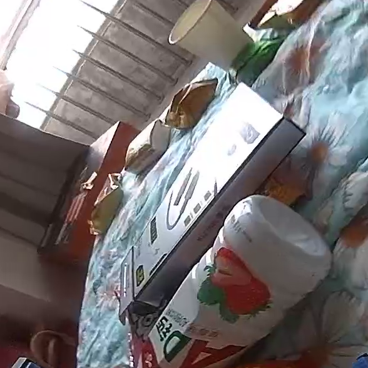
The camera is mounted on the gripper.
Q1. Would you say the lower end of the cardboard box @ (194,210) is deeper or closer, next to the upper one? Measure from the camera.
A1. Deeper

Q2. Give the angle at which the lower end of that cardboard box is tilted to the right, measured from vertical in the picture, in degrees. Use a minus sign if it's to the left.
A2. -35

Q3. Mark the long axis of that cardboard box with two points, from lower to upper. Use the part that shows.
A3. (119,318) and (271,103)

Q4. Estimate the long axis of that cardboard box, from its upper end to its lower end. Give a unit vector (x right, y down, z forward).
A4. (-0.54, 0.80, 0.25)

